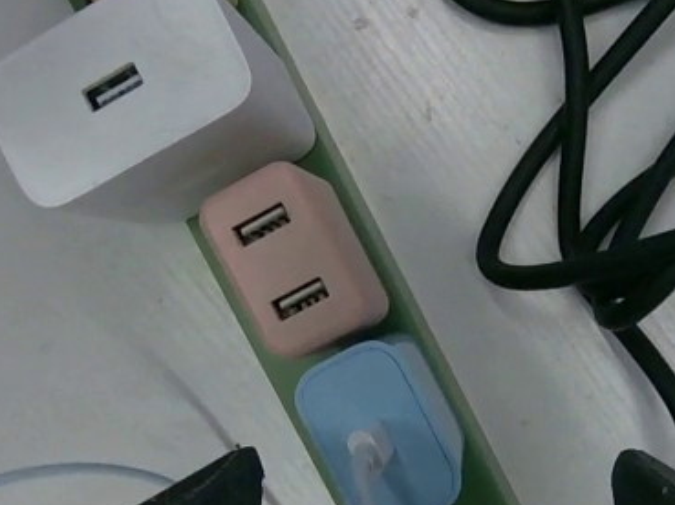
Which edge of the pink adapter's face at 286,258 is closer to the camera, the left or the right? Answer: the right edge
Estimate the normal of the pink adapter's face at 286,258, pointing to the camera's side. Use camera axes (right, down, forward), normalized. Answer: [-0.19, -0.03, -0.98]
